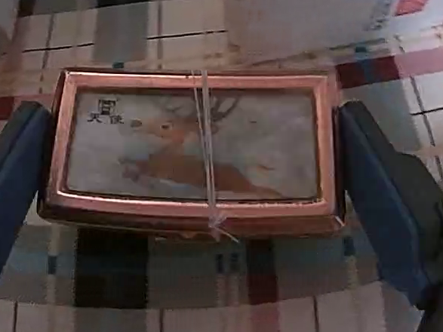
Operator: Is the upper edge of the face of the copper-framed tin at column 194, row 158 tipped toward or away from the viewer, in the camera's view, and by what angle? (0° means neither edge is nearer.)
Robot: away from the viewer by 15°
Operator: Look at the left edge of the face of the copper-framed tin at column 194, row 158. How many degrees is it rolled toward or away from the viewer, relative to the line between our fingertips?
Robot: away from the viewer by 5°
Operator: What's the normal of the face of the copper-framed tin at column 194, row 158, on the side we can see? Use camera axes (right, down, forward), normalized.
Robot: x=-0.03, y=-0.25, z=-0.97
